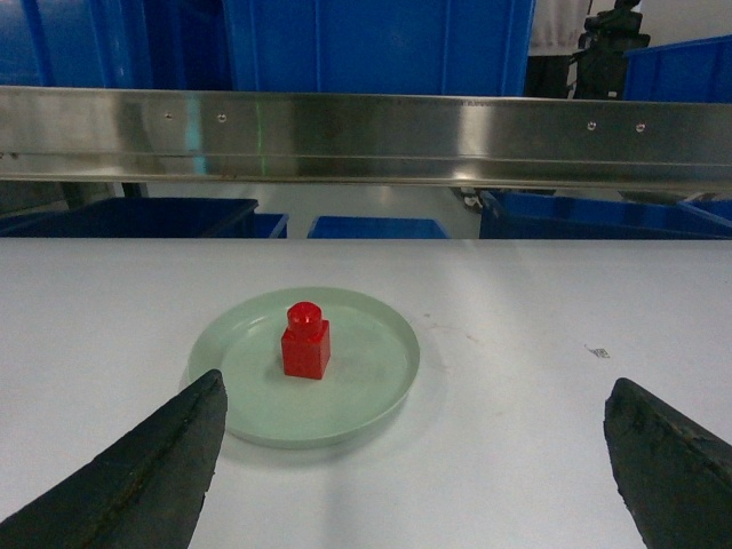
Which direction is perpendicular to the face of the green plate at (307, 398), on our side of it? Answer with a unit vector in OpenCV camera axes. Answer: x=0.02, y=-0.85, z=-0.53
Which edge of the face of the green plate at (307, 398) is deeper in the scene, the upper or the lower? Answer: upper
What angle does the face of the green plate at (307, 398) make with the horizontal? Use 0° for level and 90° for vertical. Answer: 2 degrees
